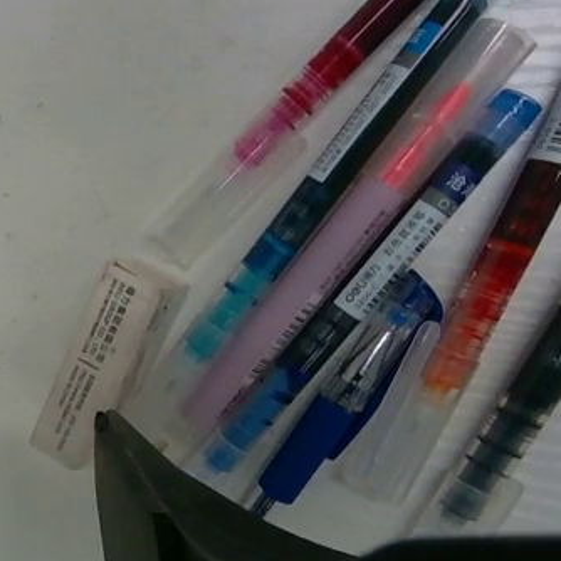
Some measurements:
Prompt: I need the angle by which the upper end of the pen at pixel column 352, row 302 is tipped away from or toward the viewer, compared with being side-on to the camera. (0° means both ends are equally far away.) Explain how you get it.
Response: Ends: upper column 527, row 97; lower column 209, row 468
Axis, lower to upper (right, down, forward): x=0.60, y=-0.80, z=-0.08
Result: Toward by 3 deg

